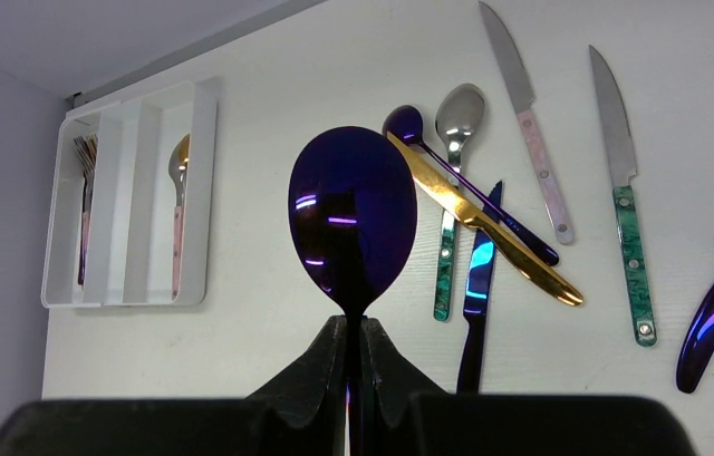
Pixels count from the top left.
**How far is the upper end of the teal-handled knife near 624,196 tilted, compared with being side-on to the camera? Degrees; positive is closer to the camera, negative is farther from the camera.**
-18

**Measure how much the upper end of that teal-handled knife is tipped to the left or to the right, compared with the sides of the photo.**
9° to the left

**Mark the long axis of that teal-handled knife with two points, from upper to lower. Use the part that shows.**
600,42 and 646,346

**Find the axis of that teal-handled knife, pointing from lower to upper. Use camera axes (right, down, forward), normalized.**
x=-0.02, y=-0.96, z=0.28

